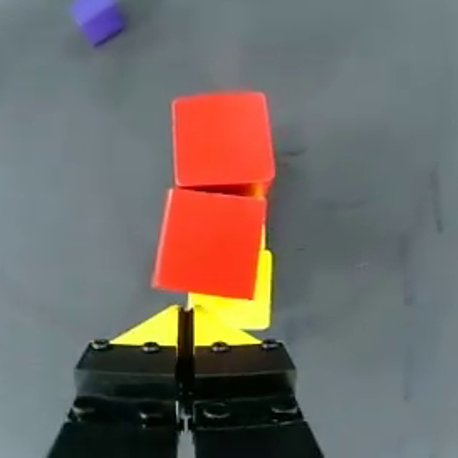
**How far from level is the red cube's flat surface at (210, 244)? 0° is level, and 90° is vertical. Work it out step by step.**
Normal (right, down, forward): x=0.03, y=-0.06, z=-1.00
Up: x=0.00, y=-0.11, z=-0.99
Result: 3°.

